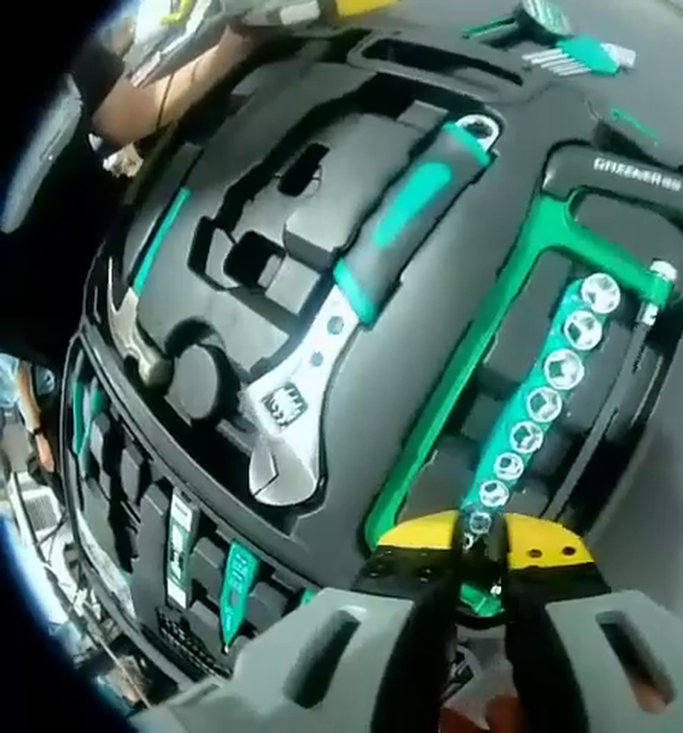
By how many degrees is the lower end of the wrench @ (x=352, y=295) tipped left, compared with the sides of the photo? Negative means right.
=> 32
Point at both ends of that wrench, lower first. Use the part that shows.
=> (x=256, y=499) and (x=491, y=118)
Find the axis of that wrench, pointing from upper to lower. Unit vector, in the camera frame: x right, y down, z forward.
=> [-0.48, 0.86, 0.17]
